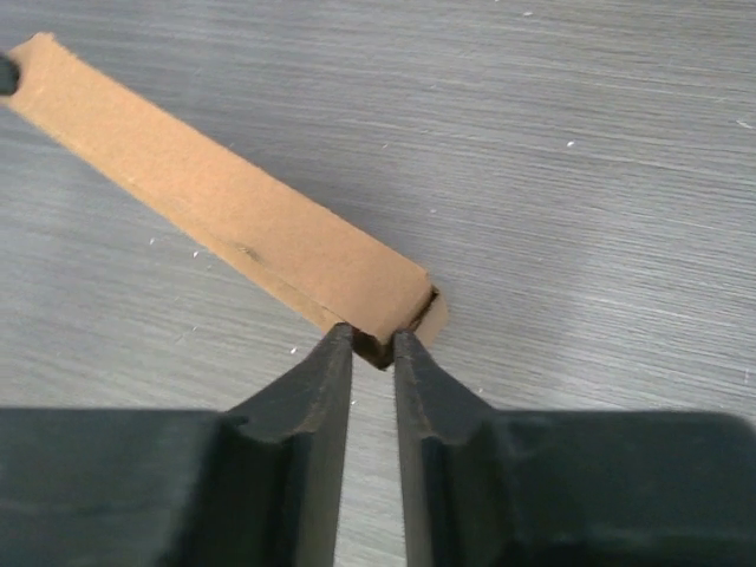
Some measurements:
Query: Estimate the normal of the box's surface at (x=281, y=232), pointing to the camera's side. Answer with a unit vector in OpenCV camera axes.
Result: x=-0.08, y=-0.25, z=-0.96
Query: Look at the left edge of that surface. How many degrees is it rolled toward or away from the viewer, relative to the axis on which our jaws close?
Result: Away by 5 degrees.
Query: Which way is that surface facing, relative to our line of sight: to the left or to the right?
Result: Left.
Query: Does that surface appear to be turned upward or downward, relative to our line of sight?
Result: Up.
